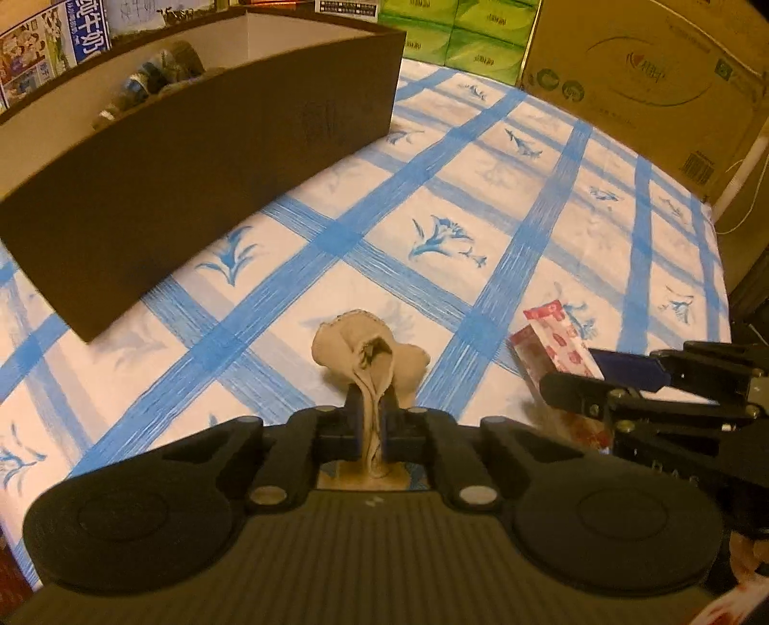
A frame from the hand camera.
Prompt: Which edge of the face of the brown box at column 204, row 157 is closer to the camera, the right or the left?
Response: Left

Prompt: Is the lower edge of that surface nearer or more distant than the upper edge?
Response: More distant

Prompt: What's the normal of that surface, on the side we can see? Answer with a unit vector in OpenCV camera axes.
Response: x=0.80, y=0.56, z=-0.24

